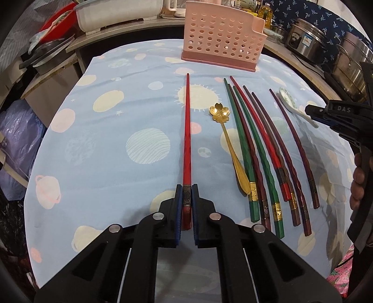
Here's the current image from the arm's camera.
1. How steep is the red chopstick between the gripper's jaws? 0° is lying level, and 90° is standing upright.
2°.
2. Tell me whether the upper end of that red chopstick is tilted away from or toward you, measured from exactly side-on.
Away.
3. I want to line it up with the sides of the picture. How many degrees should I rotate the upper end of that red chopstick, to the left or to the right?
0°.
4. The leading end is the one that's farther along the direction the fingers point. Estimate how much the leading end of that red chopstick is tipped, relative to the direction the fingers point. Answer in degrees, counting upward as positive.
41
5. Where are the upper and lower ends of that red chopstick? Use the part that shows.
(x=187, y=73) and (x=186, y=230)
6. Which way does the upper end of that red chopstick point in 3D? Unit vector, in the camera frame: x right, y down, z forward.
(0.01, -0.84, 0.55)
